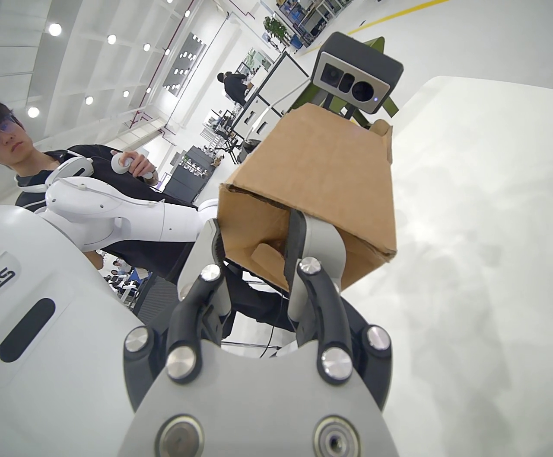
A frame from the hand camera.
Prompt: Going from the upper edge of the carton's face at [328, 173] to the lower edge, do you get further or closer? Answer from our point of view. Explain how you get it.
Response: Normal (right, down, forward): (0.24, -0.52, -0.82)
Result: closer

